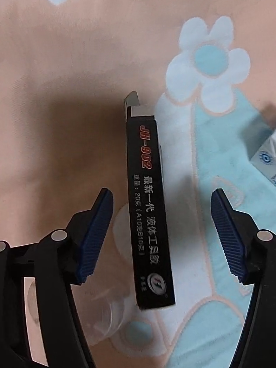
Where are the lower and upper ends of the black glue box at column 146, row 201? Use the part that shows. column 157, row 308 and column 139, row 91
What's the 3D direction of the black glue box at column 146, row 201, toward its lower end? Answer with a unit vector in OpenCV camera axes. [0.05, 0.95, -0.31]
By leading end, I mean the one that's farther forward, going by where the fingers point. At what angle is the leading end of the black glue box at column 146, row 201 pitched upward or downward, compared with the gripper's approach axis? up by 45°
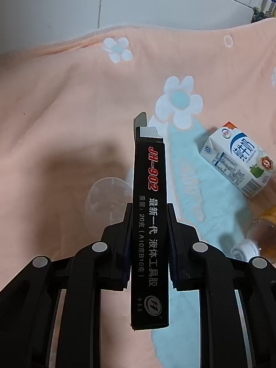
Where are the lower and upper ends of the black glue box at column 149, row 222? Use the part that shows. column 149, row 330 and column 150, row 112
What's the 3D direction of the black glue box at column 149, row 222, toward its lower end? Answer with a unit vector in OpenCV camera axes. [-0.03, 0.93, -0.38]
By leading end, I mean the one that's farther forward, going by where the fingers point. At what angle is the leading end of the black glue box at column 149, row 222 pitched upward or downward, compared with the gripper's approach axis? up by 45°
